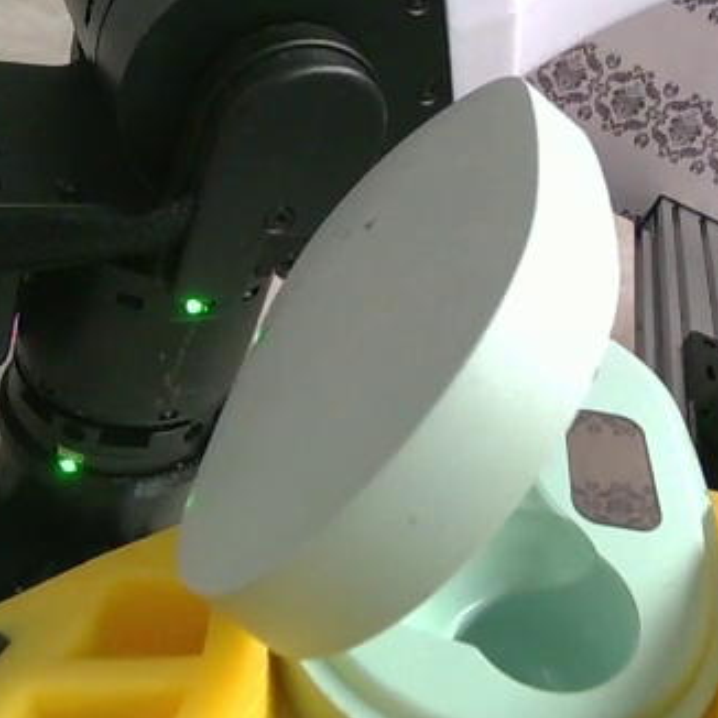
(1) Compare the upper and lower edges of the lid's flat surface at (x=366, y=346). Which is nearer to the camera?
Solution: the lower edge
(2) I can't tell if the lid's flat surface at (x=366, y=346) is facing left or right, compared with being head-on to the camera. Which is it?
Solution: left
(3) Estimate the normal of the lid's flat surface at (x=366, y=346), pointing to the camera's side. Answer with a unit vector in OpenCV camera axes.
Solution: (-0.75, -0.55, -0.36)
